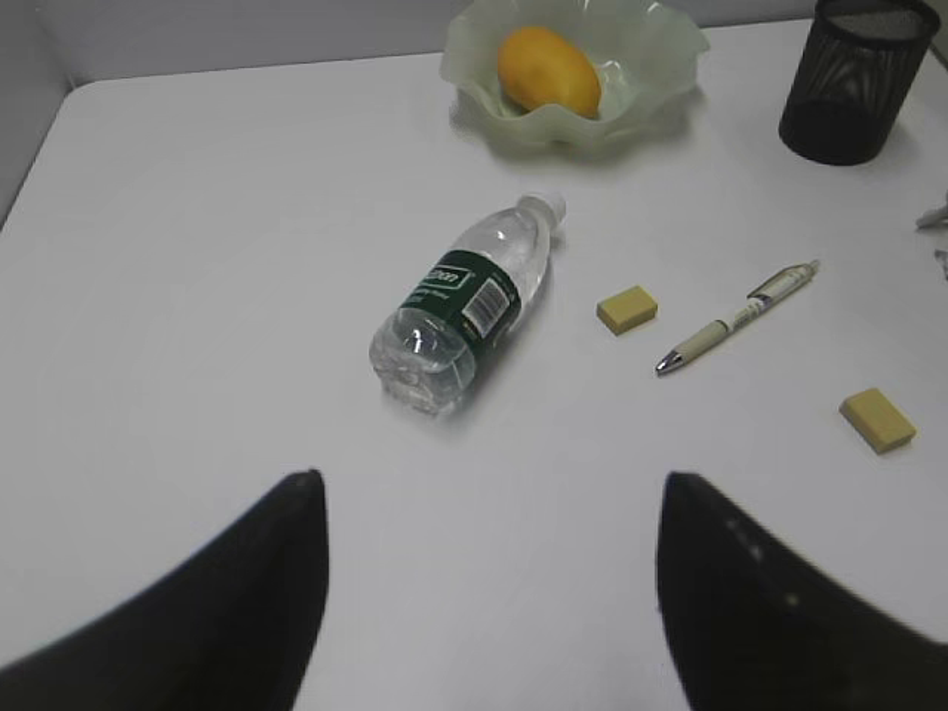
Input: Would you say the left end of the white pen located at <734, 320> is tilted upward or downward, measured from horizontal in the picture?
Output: Downward.
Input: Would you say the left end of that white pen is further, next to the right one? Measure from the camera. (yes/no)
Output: No.
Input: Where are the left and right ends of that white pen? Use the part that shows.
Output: <657, 374> and <817, 261>
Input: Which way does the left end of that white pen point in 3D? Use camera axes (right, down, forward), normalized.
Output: [-0.79, 0.49, -0.37]
